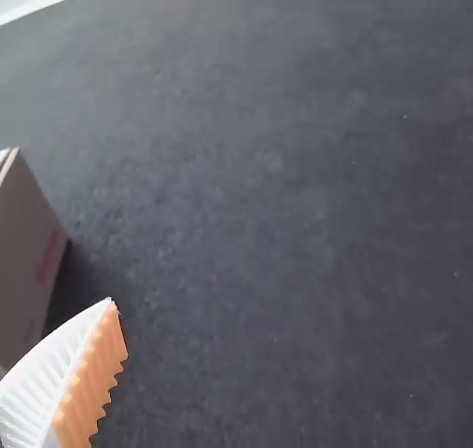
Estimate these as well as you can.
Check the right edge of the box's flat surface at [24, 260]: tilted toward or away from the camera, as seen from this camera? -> away
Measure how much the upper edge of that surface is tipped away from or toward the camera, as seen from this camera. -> away by 8°
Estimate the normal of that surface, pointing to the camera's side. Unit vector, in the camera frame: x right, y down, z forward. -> [0.98, -0.11, -0.19]
